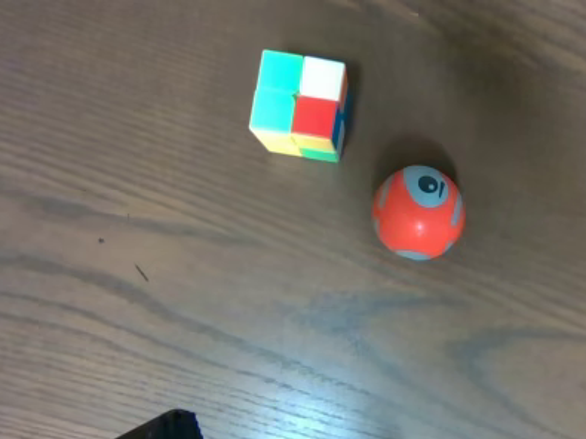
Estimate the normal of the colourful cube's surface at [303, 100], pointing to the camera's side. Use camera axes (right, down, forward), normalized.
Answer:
(-0.17, -0.14, -0.98)
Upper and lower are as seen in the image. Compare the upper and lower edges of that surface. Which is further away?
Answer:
the upper edge
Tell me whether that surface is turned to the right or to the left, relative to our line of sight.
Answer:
to the left
